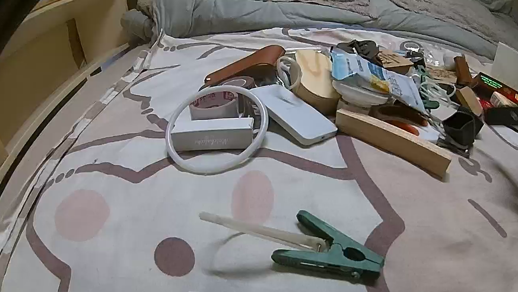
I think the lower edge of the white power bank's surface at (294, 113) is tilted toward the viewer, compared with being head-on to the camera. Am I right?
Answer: Yes.
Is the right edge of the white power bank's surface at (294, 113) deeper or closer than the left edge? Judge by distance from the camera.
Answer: Deeper.
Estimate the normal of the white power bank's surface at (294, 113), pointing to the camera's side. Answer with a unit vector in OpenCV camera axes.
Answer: (0.10, -0.75, -0.65)
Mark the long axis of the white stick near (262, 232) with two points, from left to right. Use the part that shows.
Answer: (199, 215) and (327, 248)
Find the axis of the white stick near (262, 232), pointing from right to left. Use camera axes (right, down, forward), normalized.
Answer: (-0.90, -0.13, 0.41)
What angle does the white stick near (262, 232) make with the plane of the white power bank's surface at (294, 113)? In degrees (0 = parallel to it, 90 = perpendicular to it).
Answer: 15°.
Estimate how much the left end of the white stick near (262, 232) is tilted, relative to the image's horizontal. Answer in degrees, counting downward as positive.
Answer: -14
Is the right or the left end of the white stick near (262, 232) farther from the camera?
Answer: Left.
